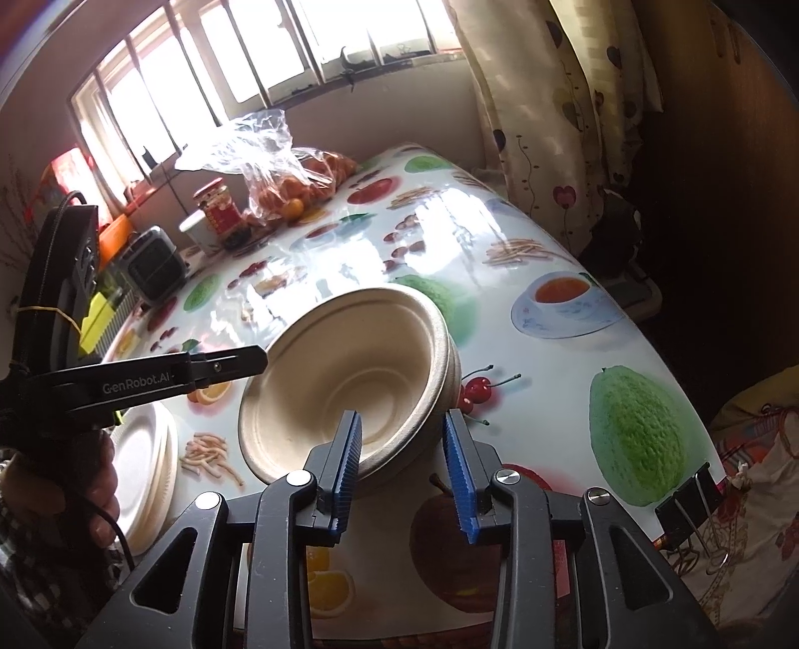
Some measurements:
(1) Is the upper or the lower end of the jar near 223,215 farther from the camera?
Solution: lower
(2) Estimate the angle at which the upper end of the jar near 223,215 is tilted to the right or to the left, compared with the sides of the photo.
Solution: left by 28°
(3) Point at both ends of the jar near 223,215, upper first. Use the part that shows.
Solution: 207,184 and 240,246
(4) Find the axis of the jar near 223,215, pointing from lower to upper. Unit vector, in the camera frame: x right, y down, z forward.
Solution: (-0.23, -0.69, -0.68)
